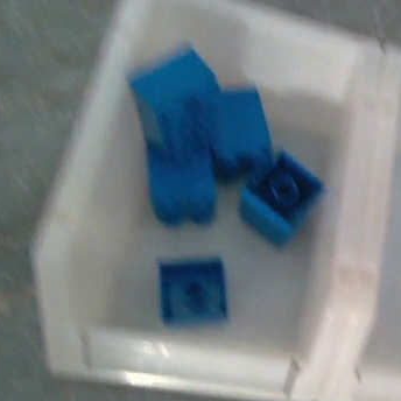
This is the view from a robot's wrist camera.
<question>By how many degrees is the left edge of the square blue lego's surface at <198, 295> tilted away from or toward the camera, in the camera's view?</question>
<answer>3° away from the camera</answer>
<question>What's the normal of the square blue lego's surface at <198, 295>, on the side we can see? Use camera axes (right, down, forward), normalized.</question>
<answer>(-0.04, -0.31, -0.95)</answer>
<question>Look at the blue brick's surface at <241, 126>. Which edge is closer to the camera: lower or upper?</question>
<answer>the lower edge</answer>
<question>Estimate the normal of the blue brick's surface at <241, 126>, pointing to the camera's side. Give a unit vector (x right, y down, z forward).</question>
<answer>(-0.06, -0.37, -0.93)</answer>
